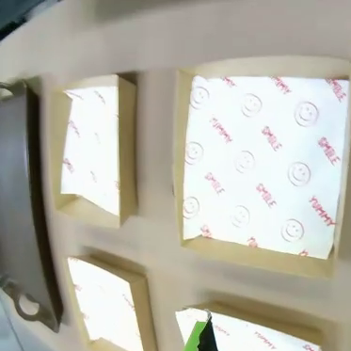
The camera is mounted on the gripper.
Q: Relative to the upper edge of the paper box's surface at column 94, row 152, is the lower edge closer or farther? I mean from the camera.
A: farther
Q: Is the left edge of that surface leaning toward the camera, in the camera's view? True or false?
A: false
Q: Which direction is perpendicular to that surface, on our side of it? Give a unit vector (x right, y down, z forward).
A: [-0.66, 0.14, -0.74]
